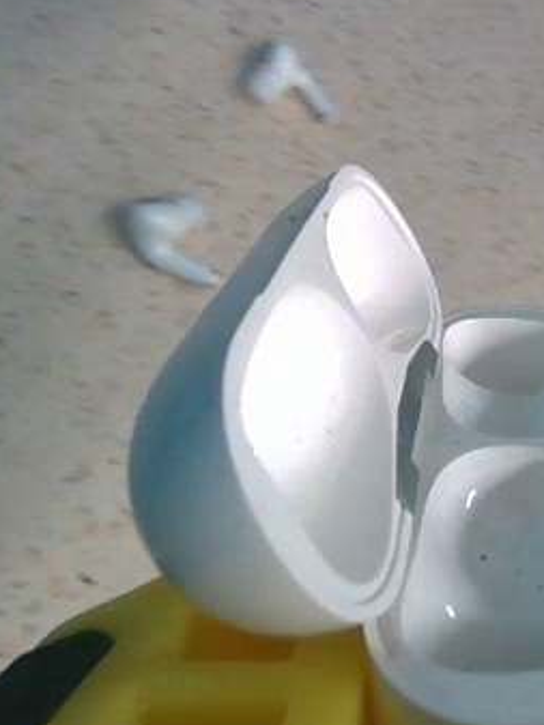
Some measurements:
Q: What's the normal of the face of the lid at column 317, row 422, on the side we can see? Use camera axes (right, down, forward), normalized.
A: [0.81, -0.37, -0.47]
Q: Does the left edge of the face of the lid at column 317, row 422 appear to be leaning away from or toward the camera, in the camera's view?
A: Toward
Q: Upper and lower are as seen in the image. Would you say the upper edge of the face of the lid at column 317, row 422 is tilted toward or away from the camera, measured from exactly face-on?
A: Away
